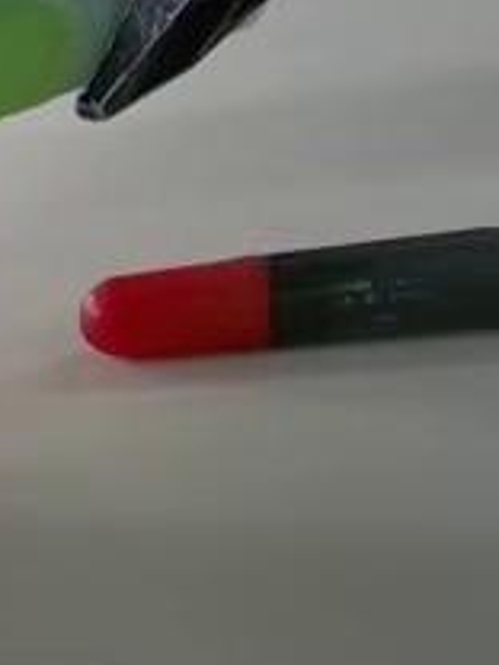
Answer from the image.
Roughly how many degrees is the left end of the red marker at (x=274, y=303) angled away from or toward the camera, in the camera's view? 7° toward the camera.
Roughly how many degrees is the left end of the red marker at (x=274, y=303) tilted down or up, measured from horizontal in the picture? 6° down.
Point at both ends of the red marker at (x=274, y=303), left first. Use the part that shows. (x=82, y=324) and (x=498, y=279)
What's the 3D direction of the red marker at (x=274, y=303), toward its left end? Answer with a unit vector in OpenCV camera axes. (-0.99, 0.06, -0.10)
